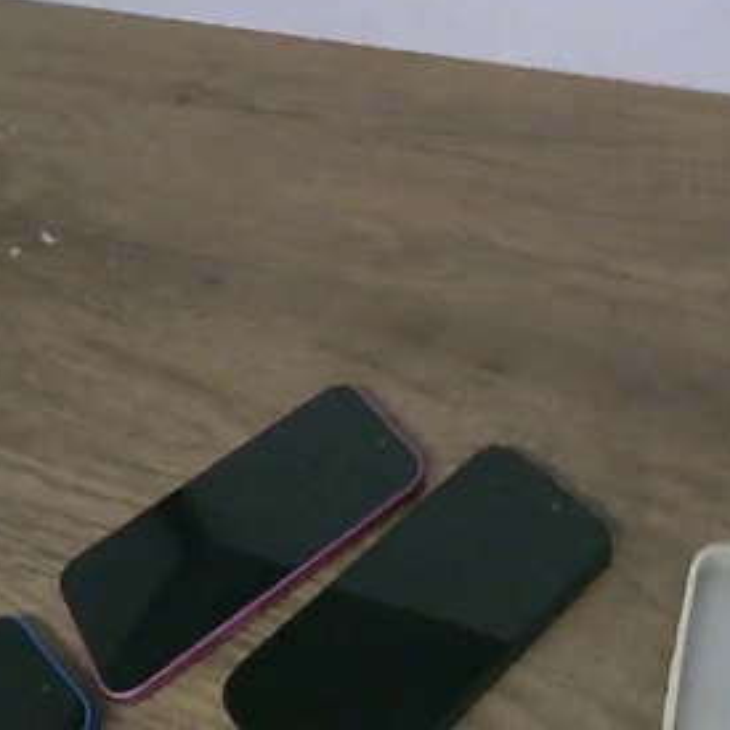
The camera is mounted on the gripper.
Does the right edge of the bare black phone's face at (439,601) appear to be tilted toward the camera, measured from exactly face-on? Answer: yes
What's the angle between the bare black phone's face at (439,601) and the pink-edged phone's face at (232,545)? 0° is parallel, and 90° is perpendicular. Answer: 1°
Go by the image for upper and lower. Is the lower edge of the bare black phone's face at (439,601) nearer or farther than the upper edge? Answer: nearer
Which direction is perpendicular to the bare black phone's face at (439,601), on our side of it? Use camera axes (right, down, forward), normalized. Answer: x=-0.20, y=-0.64, z=-0.74
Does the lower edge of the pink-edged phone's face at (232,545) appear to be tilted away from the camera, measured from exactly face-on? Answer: no
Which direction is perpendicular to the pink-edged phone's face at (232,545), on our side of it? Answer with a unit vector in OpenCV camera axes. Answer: x=-0.20, y=-0.65, z=-0.74
